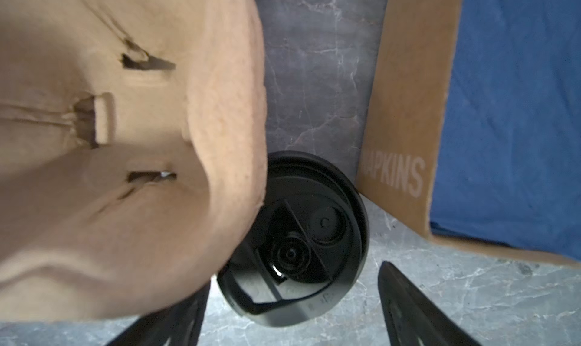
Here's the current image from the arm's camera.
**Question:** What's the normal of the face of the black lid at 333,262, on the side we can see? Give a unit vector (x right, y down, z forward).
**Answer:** (0.06, 0.13, -0.99)

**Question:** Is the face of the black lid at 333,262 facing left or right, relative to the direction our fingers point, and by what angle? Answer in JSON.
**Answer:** {"direction": "right", "degrees": 4}

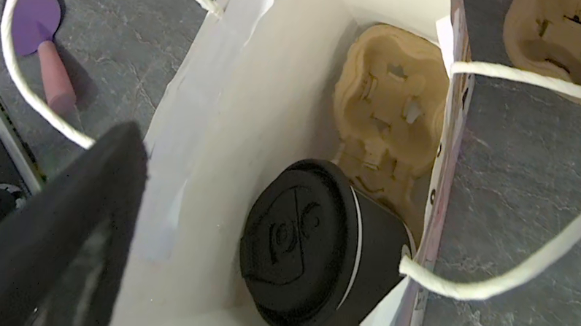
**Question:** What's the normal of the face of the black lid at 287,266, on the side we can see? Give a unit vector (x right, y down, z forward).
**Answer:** (-0.58, -0.28, -0.77)

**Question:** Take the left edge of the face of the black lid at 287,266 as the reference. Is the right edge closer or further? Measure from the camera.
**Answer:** closer

